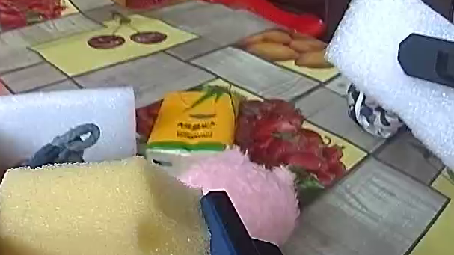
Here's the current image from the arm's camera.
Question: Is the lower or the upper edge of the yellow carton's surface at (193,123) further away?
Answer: upper

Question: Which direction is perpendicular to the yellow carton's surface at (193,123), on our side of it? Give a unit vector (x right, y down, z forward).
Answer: [-0.02, -0.84, -0.55]

